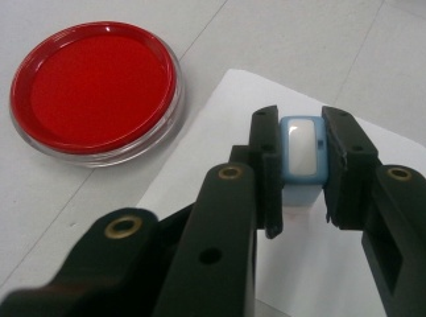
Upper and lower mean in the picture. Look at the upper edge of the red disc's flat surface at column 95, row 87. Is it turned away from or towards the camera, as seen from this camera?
away
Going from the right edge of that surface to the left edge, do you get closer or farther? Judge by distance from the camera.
farther
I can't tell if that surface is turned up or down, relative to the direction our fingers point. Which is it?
up
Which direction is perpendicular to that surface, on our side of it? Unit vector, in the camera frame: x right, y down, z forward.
x=-0.14, y=-0.36, z=-0.92
